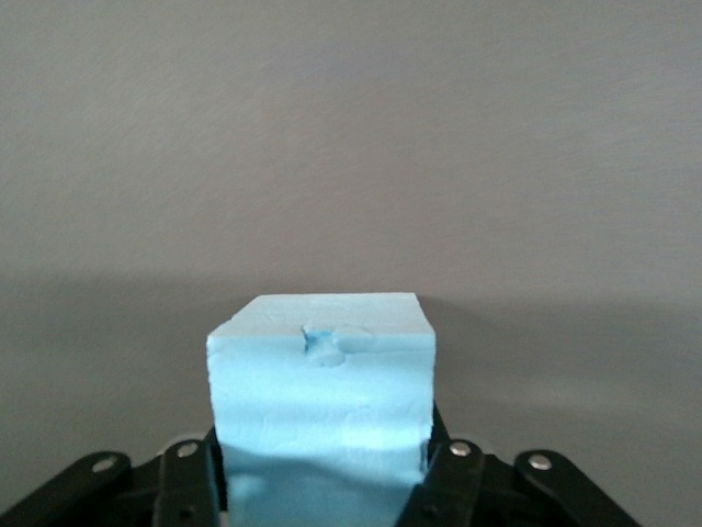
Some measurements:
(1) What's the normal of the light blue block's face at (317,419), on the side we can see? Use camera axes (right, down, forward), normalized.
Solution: x=-0.01, y=0.18, z=-0.98
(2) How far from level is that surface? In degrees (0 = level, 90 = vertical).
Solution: 4 degrees.
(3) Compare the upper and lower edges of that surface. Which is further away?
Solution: Lower.
